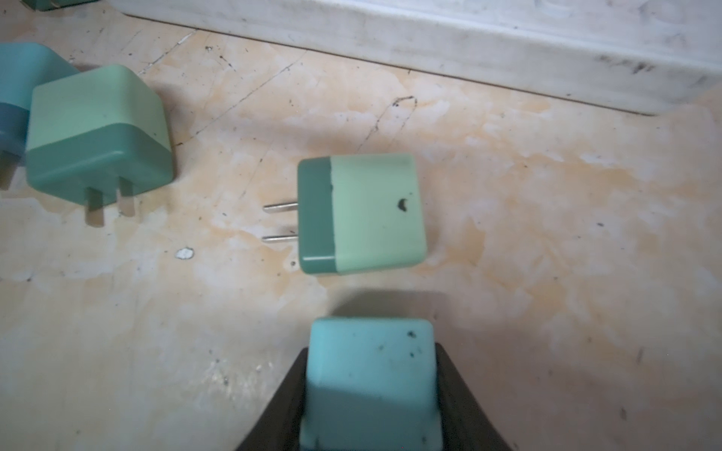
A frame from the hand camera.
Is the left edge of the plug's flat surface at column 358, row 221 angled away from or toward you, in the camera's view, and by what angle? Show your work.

Normal (right, down, forward): (0.01, -0.23, -0.97)
Result: 0°

